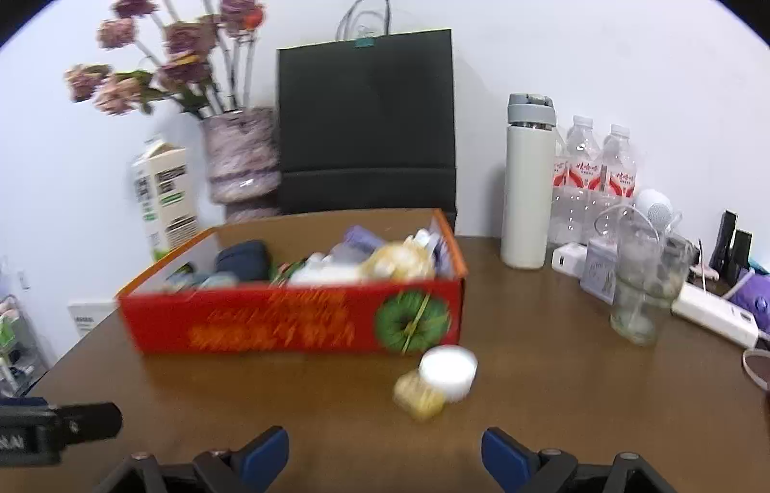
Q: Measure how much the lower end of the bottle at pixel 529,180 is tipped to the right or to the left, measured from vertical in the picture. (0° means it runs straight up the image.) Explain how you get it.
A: Ends: lower 521,268; upper 532,93
Result: left by 4 degrees
